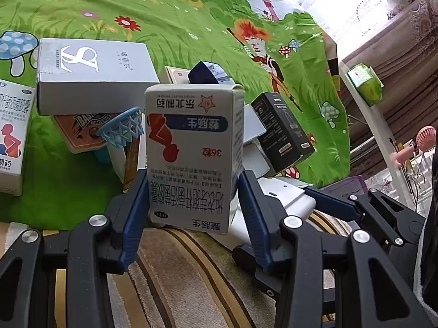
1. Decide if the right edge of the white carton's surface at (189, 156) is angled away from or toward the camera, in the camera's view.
toward
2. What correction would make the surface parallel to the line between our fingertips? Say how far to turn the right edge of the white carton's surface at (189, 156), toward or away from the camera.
turn it away from the camera by 14 deg
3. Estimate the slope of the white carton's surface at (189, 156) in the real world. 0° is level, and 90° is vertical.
66 deg
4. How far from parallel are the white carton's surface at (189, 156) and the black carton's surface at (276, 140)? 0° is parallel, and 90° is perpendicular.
36 deg
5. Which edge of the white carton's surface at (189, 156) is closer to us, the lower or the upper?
upper
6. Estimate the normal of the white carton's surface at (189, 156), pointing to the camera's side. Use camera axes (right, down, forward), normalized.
(-0.13, 0.32, -0.94)
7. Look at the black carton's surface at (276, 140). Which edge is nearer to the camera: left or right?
right
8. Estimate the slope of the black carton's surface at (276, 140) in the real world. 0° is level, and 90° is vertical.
90 deg
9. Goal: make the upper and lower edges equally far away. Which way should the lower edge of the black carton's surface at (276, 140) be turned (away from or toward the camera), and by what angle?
turn it toward the camera by 7 deg
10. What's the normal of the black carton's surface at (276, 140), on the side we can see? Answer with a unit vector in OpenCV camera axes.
(-0.68, 0.16, -0.72)
